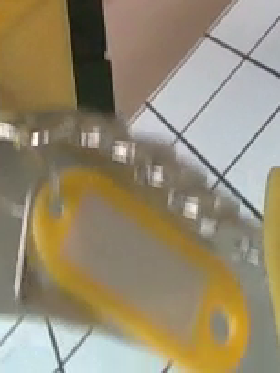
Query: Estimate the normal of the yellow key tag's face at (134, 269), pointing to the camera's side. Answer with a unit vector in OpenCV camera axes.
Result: [0.40, 0.11, -0.91]
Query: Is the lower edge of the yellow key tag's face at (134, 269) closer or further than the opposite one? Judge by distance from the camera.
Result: Further
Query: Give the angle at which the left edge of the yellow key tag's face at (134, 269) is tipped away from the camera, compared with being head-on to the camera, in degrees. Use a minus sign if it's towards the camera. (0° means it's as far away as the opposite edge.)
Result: -23
